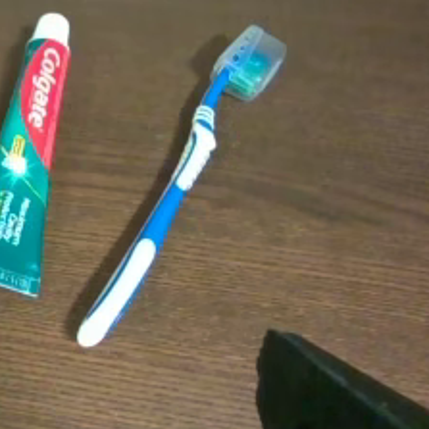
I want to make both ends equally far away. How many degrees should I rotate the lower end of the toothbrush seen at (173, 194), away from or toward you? turn it 44° away from me
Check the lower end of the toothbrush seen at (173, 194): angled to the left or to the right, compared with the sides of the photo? left
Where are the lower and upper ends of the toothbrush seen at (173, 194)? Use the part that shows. (90, 350) and (260, 28)
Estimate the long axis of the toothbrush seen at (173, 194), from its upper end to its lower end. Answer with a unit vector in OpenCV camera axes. (-0.31, 0.70, -0.64)
